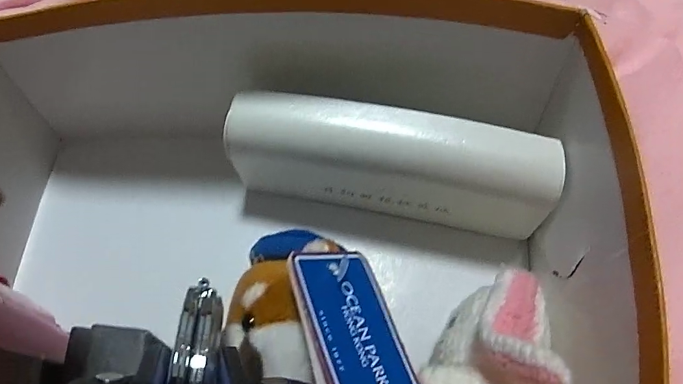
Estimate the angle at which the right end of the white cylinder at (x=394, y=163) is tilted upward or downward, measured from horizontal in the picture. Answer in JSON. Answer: {"direction": "down", "degrees": 10}
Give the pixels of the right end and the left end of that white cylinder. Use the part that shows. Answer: (x=561, y=198) and (x=222, y=138)
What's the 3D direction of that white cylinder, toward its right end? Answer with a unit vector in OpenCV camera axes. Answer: (0.98, 0.16, -0.10)
